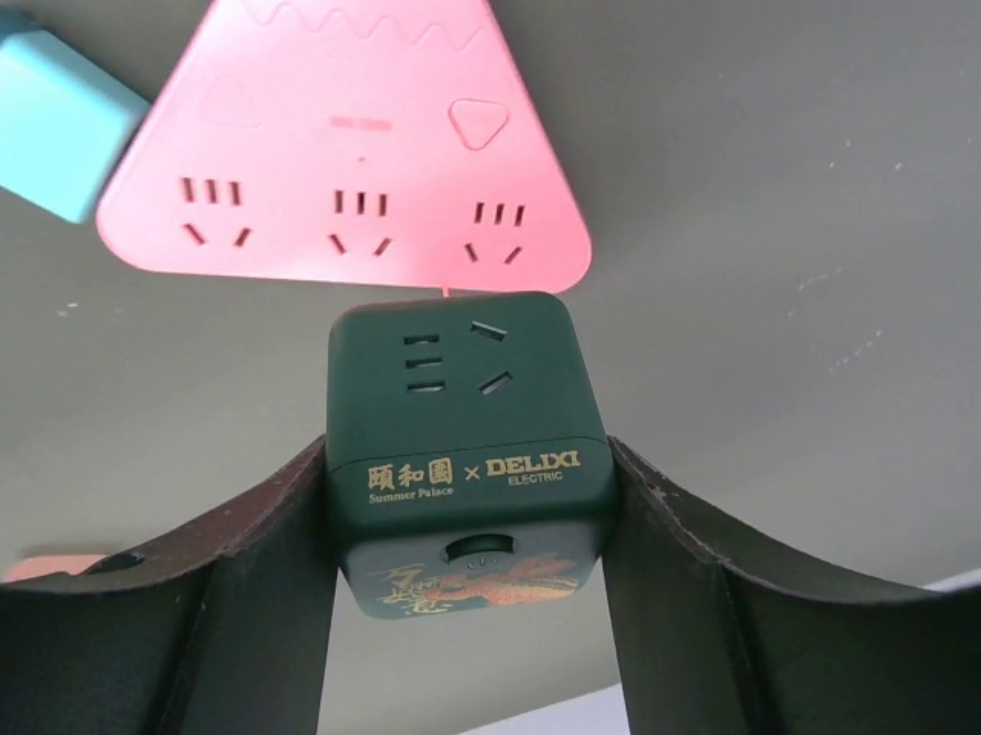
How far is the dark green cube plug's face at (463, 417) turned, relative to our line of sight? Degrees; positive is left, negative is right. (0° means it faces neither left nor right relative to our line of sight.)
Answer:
0
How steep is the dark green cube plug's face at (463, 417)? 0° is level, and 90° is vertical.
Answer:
67 degrees
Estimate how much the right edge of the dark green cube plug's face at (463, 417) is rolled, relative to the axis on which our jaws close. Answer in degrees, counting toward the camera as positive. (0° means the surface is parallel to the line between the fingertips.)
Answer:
-1
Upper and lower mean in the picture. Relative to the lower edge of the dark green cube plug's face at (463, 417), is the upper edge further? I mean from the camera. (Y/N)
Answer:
Y
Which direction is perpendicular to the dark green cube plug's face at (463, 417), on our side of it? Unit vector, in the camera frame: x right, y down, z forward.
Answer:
[0.04, -0.58, -0.81]
